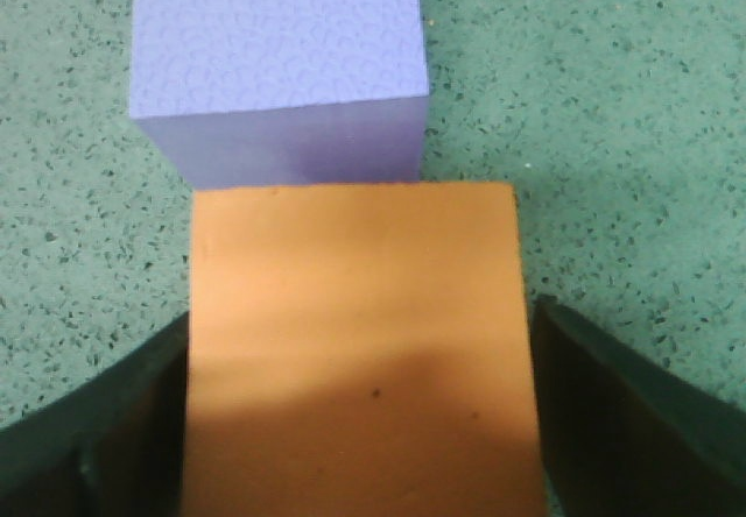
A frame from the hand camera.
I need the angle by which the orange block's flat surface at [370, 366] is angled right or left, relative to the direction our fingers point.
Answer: 0°
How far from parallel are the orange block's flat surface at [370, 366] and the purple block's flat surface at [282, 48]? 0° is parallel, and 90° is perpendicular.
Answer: 5°
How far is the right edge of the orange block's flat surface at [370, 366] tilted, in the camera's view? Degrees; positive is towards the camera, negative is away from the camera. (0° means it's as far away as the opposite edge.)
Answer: -2
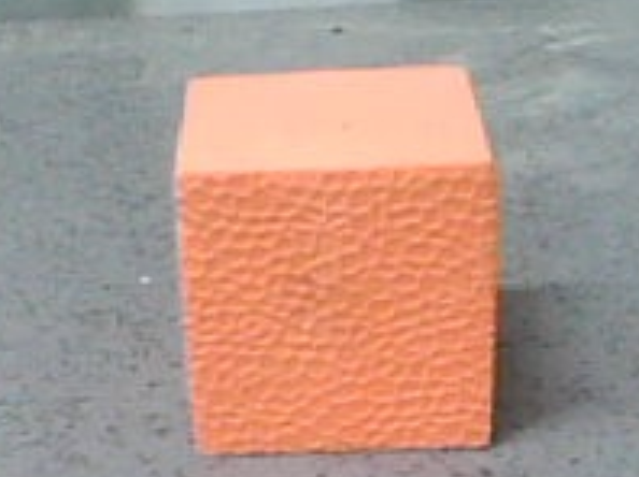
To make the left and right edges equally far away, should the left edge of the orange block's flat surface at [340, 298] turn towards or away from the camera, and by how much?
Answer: Turn it 1° towards the camera
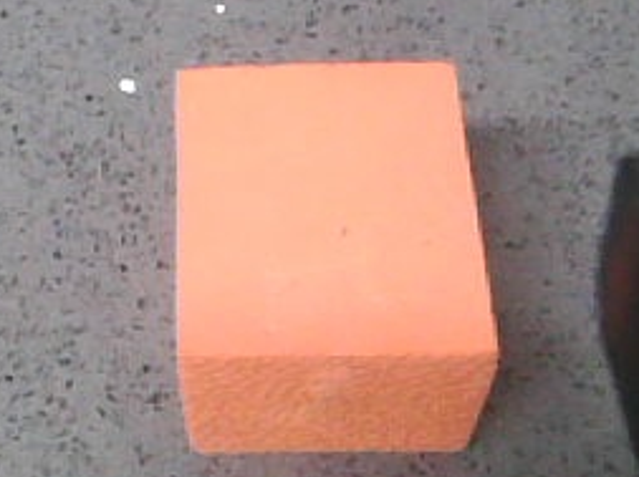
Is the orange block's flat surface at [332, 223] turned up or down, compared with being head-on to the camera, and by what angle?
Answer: 25° up
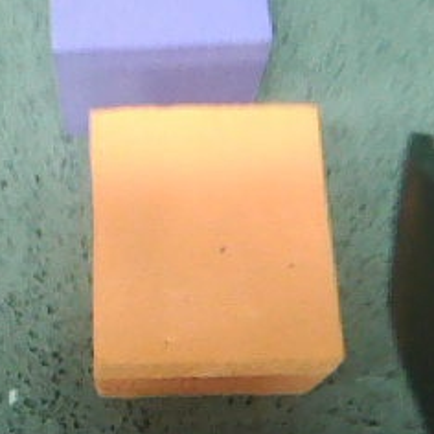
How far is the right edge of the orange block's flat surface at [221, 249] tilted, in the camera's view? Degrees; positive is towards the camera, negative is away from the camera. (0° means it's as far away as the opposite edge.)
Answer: -5
